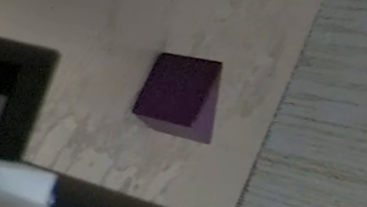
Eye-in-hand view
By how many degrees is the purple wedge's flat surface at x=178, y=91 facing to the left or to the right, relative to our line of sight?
Left by 12°.
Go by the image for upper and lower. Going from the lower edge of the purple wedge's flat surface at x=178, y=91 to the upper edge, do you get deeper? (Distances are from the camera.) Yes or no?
Yes.
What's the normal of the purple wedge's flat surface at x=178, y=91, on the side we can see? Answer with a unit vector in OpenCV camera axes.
x=-0.19, y=-0.28, z=-0.94
